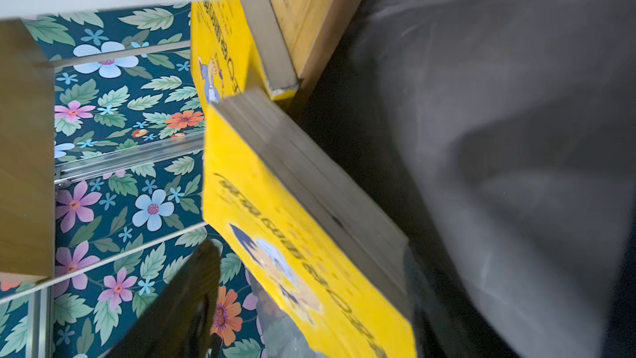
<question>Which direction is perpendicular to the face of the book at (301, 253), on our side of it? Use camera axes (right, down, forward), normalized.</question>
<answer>x=-0.60, y=0.63, z=-0.49</answer>
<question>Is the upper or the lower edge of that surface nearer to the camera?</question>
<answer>upper</answer>
